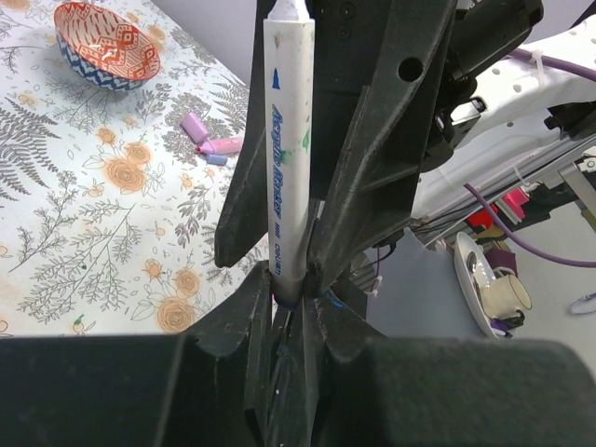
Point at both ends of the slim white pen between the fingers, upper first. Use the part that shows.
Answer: (288, 0) and (288, 308)
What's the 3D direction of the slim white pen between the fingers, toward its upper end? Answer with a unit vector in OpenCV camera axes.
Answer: (0.01, -0.87, -0.50)
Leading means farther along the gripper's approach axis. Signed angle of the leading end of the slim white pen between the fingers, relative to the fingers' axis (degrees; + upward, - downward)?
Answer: 70
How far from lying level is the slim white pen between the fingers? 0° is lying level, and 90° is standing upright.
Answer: 47 degrees.
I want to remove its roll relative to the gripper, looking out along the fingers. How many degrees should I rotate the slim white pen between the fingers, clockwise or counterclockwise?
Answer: 0 degrees.
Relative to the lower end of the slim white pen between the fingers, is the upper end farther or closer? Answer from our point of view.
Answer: Closer.
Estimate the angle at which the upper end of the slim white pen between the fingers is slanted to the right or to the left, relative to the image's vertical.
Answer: 0 degrees.
